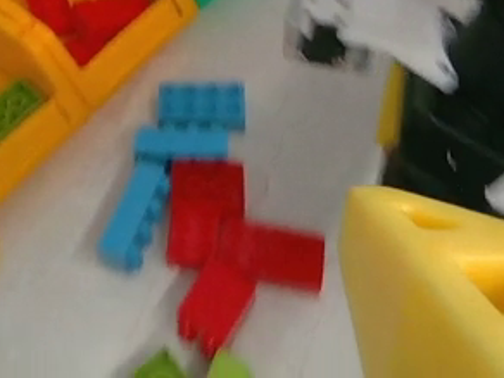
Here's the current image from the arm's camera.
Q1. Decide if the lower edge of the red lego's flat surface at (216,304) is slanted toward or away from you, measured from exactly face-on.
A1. Toward.

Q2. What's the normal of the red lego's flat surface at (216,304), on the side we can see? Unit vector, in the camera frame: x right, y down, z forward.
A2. (0.03, -0.45, -0.89)

